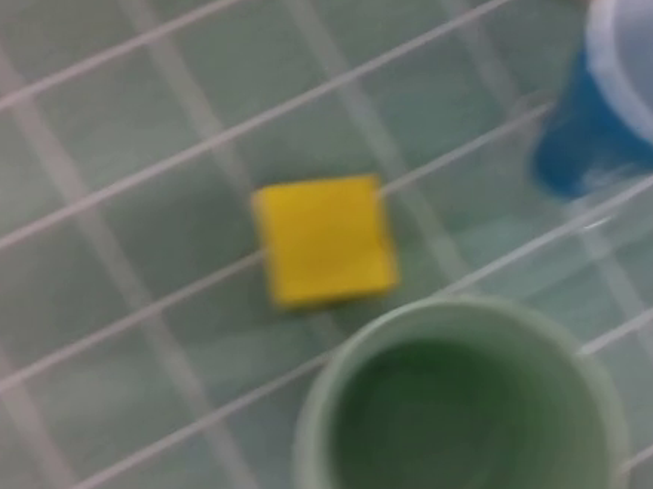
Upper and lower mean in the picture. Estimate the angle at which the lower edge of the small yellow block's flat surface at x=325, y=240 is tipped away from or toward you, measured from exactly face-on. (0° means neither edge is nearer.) Toward me by 10°
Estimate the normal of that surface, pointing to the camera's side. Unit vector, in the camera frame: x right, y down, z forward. [-0.01, -0.16, -0.99]
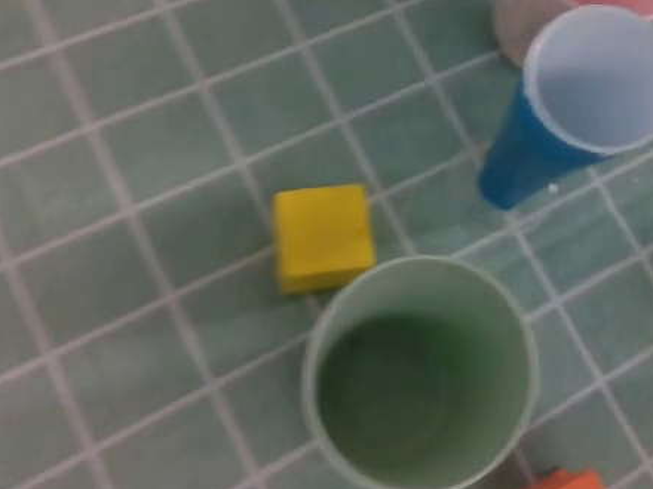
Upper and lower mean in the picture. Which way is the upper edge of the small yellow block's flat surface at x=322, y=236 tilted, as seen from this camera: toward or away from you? Away from me
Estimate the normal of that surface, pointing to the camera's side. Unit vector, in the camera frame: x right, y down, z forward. [0.05, -0.27, -0.96]
